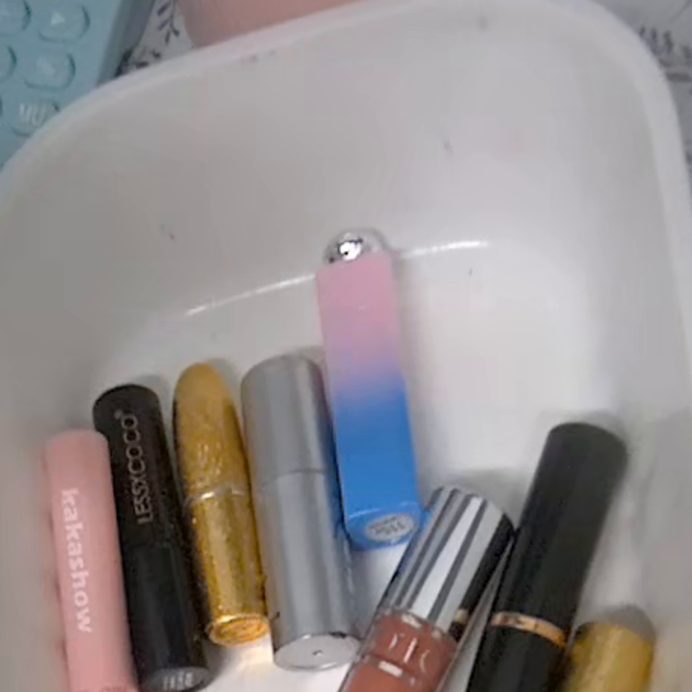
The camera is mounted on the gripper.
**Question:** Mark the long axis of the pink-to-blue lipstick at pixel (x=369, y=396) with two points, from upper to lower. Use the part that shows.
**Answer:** (x=352, y=231) and (x=385, y=547)

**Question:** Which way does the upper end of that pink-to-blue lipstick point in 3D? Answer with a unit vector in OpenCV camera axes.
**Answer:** x=-0.11, y=-0.82, z=0.57

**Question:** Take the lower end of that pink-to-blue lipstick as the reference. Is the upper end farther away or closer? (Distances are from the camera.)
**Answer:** Farther away.

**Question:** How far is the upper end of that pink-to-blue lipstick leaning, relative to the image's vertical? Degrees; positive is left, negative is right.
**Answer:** 6

